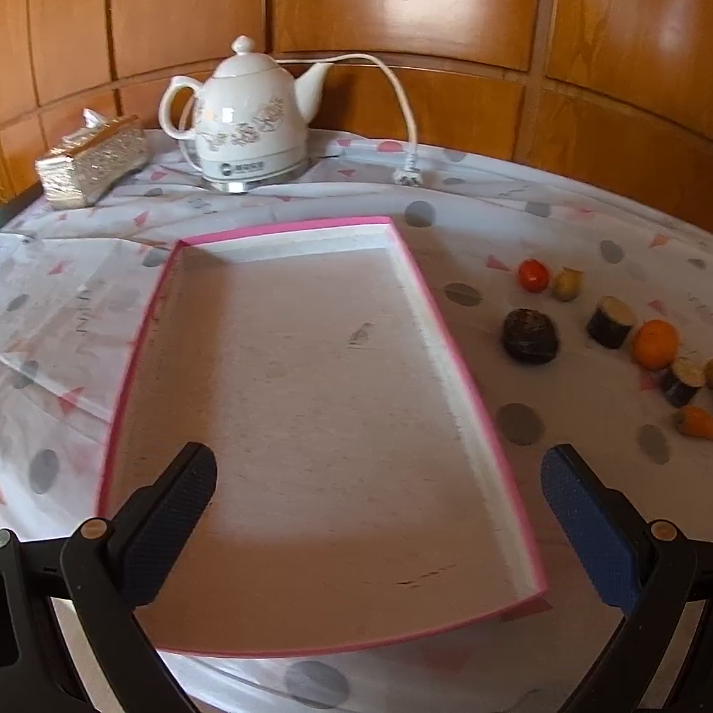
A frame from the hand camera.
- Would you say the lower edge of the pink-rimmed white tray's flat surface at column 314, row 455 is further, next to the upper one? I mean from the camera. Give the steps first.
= Normal (right, down, forward): (0.00, -0.67, -0.74)
Result: No.
